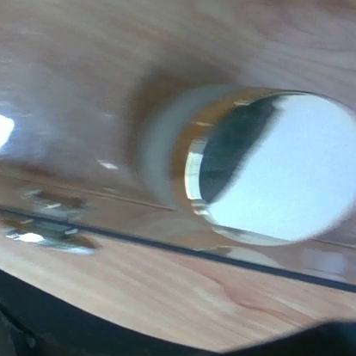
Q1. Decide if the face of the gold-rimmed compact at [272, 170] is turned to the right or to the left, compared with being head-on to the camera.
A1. Right.

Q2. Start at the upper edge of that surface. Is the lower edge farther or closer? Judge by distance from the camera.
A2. Farther.

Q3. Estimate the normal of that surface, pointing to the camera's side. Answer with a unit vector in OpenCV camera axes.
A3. [0.42, 0.17, -0.89]

